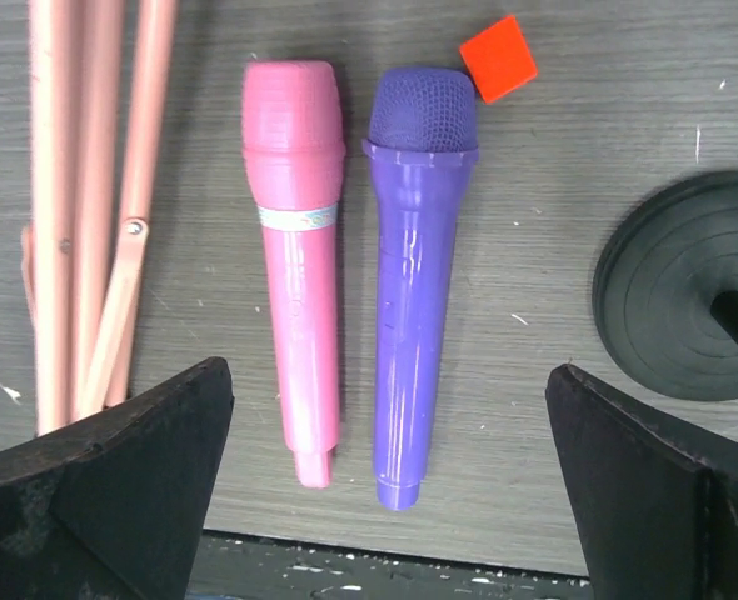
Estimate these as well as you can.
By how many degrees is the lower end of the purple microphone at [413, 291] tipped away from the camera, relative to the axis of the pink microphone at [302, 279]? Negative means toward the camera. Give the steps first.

Ends: lower [399, 510]; upper [428, 68]
Axis, upper to lower (right, down, forward): (-0.02, 0.88, 0.47)
Other ends: lower [315, 487]; upper [290, 61]
Other axis, upper to lower: (0.00, 0.89, 0.46)
Result: 0

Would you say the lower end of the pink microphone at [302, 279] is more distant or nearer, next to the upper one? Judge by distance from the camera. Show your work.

Ends: lower [315, 487]; upper [290, 61]
Axis, upper to lower (right, down, forward): (0.00, 0.89, 0.46)
Result: more distant

